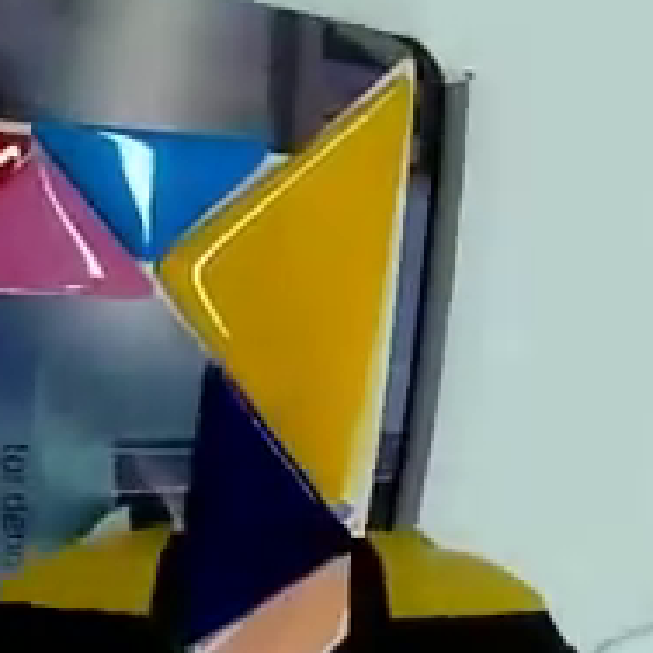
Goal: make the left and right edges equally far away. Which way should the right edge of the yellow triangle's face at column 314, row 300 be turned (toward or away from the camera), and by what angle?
Turn it 27 degrees toward the camera
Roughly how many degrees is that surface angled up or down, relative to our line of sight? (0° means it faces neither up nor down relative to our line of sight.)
10 degrees down
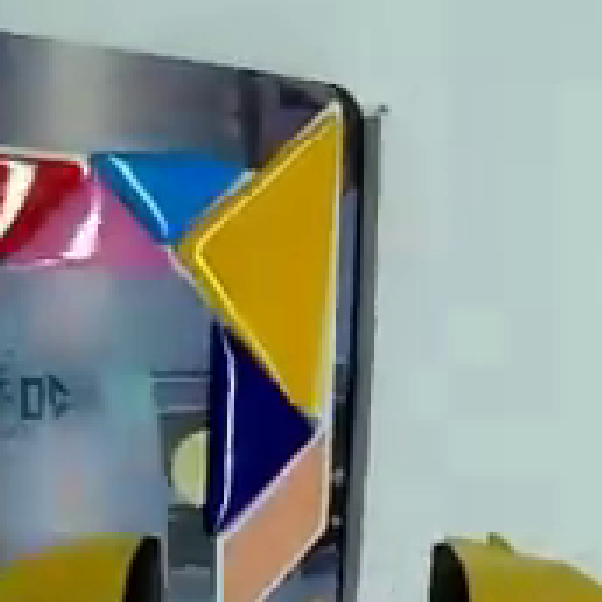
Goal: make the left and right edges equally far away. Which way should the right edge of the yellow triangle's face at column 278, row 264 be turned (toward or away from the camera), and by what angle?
Turn it 29 degrees toward the camera
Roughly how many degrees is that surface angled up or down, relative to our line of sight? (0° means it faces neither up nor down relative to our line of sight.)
3 degrees down
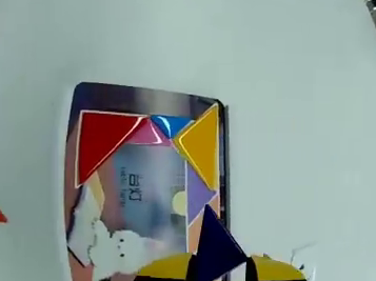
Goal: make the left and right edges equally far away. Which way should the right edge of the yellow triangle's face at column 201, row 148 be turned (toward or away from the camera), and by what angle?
Turn it 24 degrees toward the camera
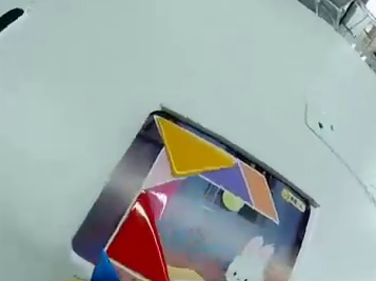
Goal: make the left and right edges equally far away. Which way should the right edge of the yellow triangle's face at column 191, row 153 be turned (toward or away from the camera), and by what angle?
Turn it 15 degrees toward the camera
